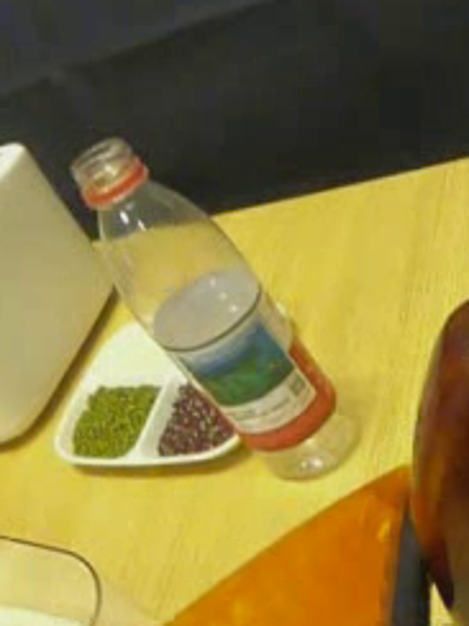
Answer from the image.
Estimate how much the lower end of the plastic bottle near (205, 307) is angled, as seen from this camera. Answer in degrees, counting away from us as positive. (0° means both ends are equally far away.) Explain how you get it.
Ends: lower (331, 462); upper (92, 145)
Axis, upper to lower (right, down, forward): x=0.50, y=0.77, z=0.41
Result: 24
